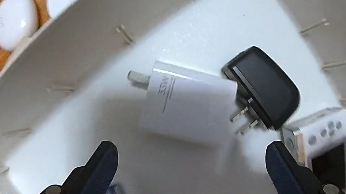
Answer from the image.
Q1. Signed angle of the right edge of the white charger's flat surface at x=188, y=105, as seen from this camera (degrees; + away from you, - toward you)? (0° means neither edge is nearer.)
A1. 4

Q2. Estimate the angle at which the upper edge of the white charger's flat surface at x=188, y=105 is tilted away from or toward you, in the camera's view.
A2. 7 degrees toward

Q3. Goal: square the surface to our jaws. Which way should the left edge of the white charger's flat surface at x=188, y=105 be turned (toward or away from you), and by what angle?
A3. turn it 3 degrees away from me

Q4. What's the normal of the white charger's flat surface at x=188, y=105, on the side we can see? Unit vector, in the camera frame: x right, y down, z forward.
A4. x=-0.01, y=0.08, z=-1.00

